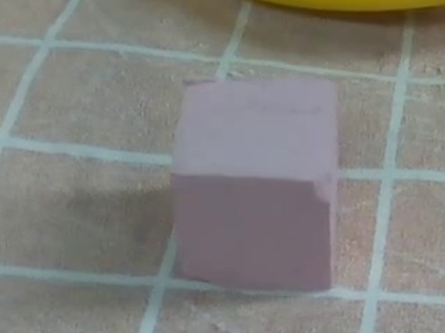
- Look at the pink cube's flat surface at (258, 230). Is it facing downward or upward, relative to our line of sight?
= downward
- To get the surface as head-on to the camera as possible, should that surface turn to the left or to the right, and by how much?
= turn it to the right by 12 degrees
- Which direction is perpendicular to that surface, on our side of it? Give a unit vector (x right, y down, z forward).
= x=-0.17, y=0.66, z=-0.73
